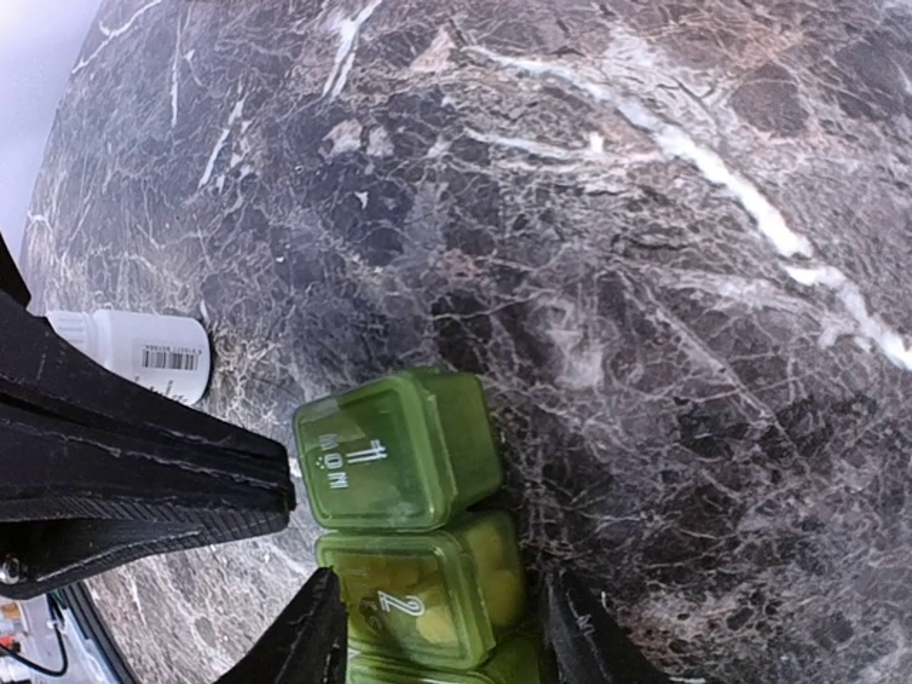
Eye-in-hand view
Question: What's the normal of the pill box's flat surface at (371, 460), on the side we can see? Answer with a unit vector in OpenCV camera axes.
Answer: (-0.57, -0.02, -0.82)

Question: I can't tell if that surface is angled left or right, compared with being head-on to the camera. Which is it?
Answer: Left

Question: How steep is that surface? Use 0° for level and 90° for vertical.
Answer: 6°

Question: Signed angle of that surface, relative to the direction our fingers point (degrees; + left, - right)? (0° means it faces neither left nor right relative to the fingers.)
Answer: 39

